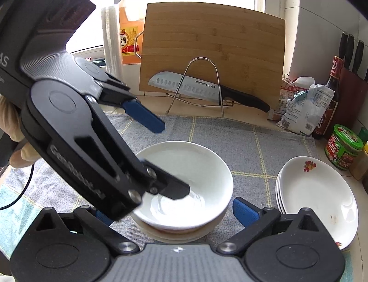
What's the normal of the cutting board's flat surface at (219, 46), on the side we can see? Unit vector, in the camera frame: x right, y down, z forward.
x=-0.14, y=0.33, z=-0.94
